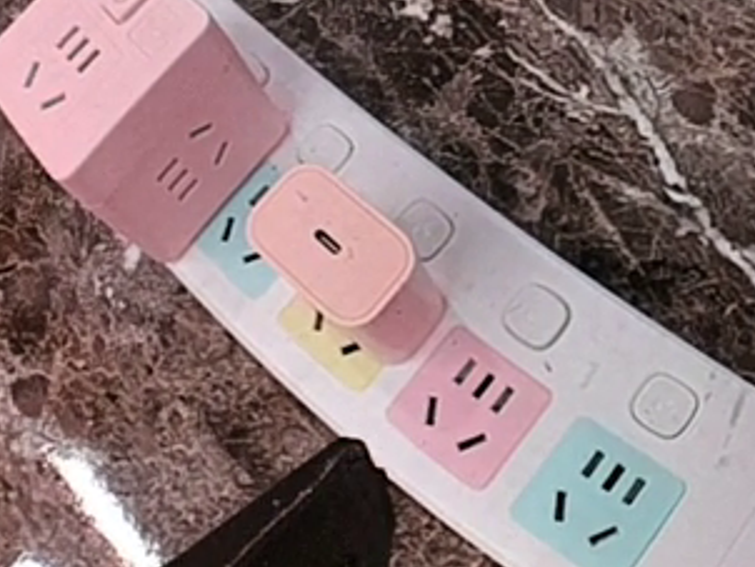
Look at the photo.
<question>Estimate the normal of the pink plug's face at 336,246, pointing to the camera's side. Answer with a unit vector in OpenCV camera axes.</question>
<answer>(-0.25, -0.28, -0.93)</answer>
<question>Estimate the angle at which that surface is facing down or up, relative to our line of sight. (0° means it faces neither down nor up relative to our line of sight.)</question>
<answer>up by 20 degrees</answer>
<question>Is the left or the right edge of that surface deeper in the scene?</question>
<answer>the left edge</answer>
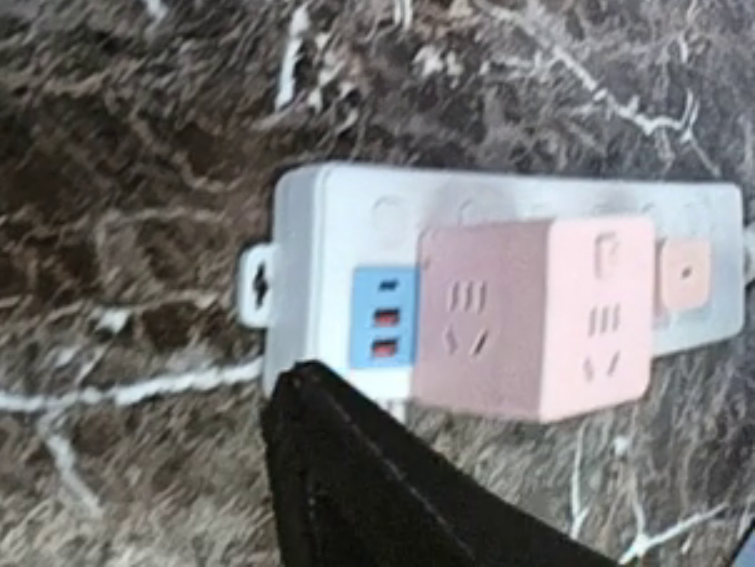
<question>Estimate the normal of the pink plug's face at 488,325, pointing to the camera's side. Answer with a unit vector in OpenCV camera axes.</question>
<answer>(-0.77, 0.01, -0.64)</answer>
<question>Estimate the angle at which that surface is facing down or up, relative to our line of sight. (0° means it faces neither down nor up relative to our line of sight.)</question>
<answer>down by 4 degrees</answer>
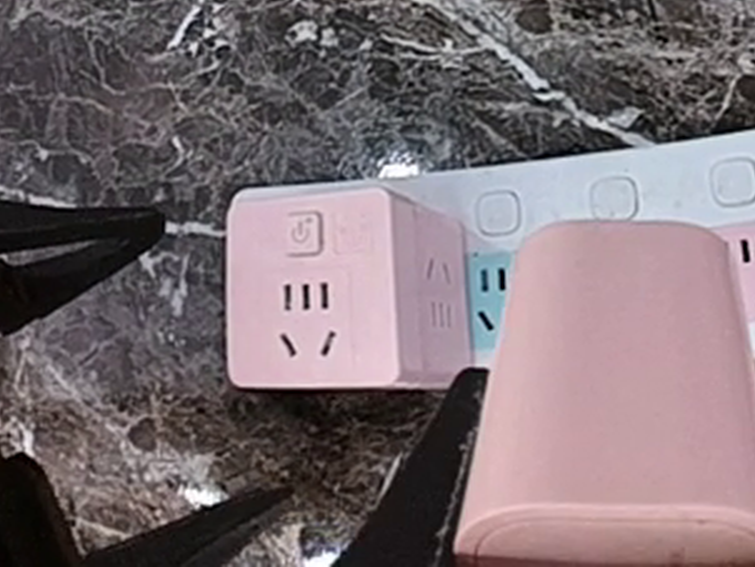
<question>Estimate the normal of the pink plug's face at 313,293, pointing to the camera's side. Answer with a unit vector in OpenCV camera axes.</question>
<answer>(-0.44, -0.09, -0.89)</answer>
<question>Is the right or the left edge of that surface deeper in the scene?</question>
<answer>the left edge</answer>
